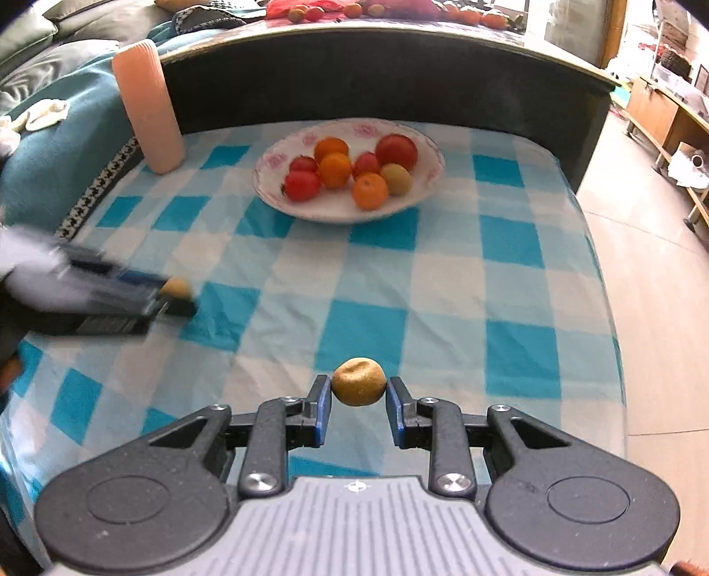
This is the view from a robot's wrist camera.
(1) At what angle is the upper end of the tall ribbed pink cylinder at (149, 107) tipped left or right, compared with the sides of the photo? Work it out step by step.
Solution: Ends: upper (131, 43); lower (171, 171)
Result: Left by 17 degrees.
